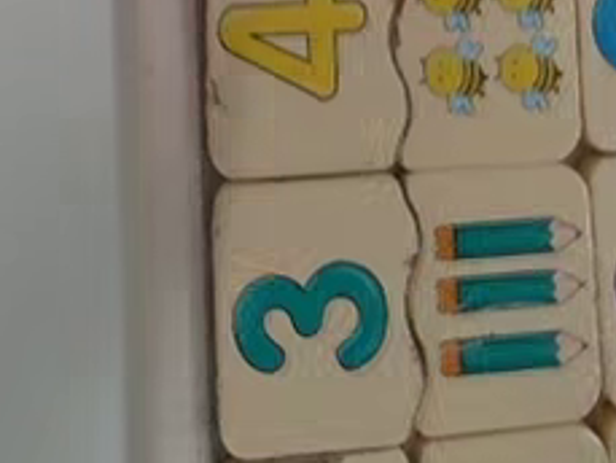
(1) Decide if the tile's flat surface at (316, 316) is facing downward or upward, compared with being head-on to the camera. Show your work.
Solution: Normal (right, down, forward): [0.21, 0.22, -0.95]
Result: down
